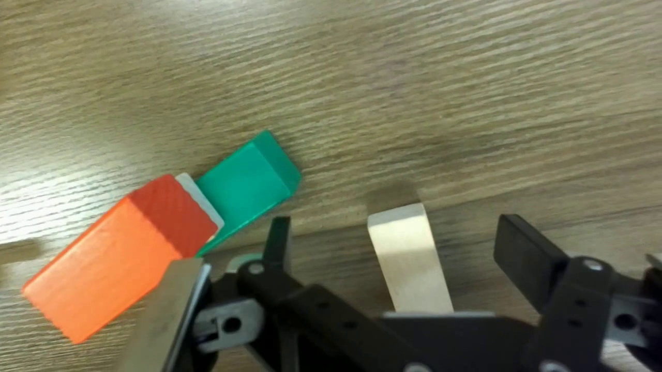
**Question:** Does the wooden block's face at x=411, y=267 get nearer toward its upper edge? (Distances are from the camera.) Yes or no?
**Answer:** Yes

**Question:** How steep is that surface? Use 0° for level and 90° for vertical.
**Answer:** 4 deg

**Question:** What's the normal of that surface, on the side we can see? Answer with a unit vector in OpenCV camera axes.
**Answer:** (-0.11, 0.37, -0.92)

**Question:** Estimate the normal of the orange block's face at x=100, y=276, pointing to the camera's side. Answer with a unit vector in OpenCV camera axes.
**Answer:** (-0.07, 0.30, -0.95)

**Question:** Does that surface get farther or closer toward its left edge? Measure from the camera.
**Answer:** Farther

